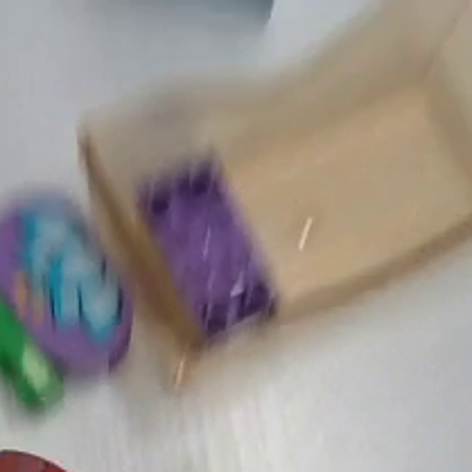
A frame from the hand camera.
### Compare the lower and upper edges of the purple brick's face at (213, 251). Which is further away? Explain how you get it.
Normal (right, down, forward): (0.17, -0.38, -0.91)
Result: upper

